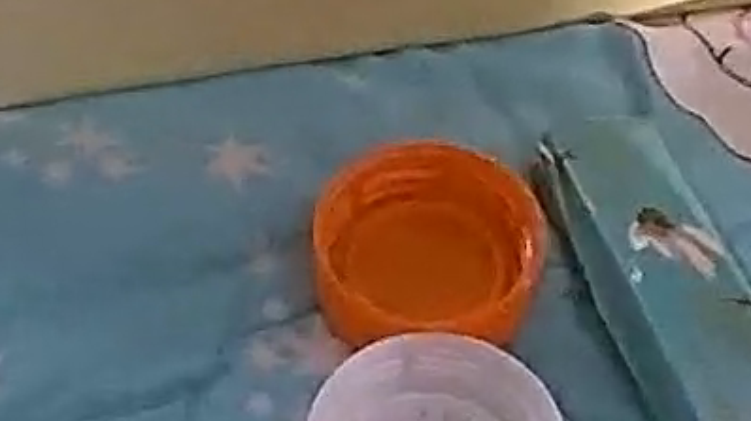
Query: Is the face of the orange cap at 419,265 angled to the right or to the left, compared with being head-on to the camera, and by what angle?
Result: To the right by 9°
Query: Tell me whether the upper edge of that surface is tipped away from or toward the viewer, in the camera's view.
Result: Away from the viewer
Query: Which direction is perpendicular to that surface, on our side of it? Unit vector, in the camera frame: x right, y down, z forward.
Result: [0.11, -0.48, -0.87]
